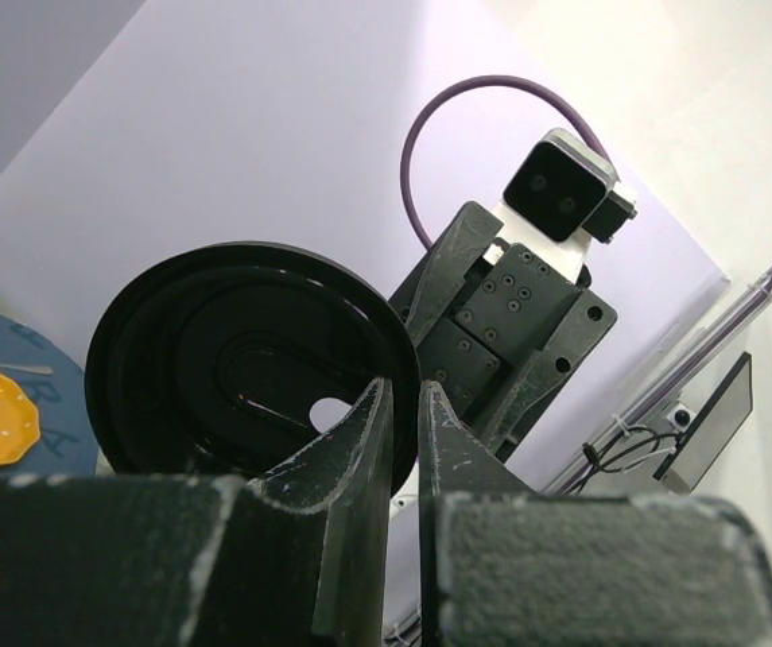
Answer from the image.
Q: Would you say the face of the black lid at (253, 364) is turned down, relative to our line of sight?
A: Yes.
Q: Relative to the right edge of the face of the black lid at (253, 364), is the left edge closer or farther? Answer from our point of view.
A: Farther.
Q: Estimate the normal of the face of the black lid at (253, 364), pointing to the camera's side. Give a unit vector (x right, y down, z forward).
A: [-0.08, 0.33, -0.94]
